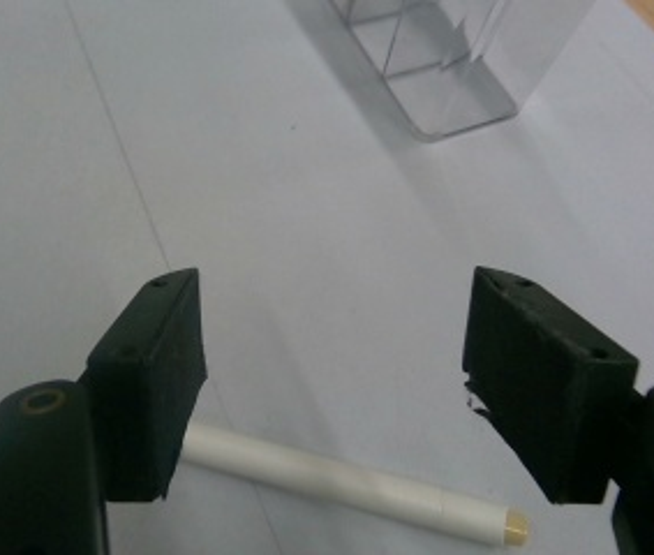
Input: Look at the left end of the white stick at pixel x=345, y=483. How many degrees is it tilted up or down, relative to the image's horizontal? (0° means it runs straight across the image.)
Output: up by 15°
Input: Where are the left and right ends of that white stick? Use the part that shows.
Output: x=183, y=438 and x=528, y=533
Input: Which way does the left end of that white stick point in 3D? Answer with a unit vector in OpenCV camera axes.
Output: [-0.97, -0.24, 0.00]
